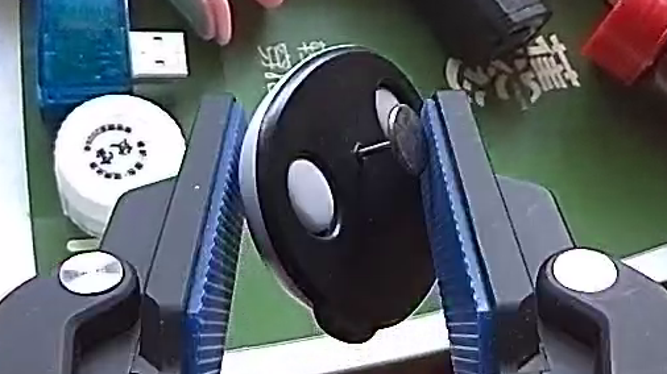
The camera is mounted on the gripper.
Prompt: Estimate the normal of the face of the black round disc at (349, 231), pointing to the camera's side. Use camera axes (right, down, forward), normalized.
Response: [0.44, 0.07, -0.90]

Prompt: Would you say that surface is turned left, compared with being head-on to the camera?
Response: no

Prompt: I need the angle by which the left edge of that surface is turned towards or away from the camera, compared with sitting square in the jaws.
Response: 25 degrees towards

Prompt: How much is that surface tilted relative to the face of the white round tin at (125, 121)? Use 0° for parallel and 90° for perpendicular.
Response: 30 degrees

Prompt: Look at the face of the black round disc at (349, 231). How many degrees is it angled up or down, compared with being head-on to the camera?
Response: 7 degrees down

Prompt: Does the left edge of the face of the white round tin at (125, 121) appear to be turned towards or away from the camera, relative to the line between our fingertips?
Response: towards

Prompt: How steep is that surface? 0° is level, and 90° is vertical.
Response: 1 degree

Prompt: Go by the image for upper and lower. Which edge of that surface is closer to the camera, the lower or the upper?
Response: lower

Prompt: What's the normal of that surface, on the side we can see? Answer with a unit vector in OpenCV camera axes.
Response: [0.21, -0.40, -0.89]

